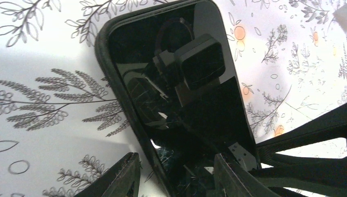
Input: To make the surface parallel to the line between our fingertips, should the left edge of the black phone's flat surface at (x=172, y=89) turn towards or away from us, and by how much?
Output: Turn it 28 deg away from us
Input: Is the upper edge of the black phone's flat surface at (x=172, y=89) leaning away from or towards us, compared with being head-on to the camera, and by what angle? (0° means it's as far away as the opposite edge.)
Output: 1 deg towards
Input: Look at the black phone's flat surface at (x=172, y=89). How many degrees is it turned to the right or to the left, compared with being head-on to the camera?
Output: 26 deg right
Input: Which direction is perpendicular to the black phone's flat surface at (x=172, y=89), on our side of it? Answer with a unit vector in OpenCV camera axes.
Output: [0.44, 0.06, -0.90]
